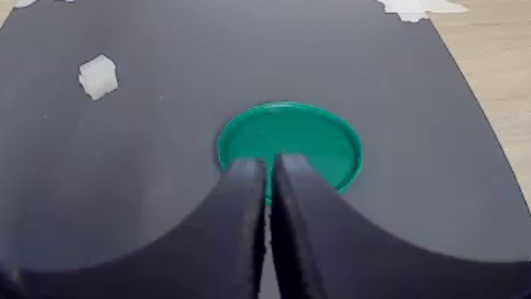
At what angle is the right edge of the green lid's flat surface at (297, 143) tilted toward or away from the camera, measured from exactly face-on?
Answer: away by 6°
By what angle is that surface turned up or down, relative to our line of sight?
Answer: up by 39°
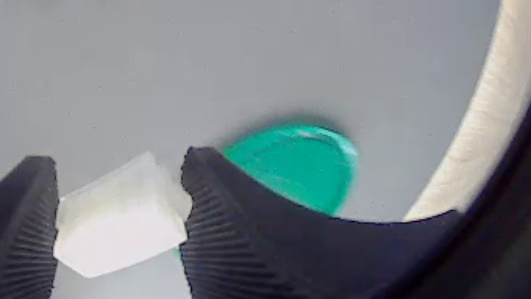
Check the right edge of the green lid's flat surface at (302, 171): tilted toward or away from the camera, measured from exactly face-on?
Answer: away
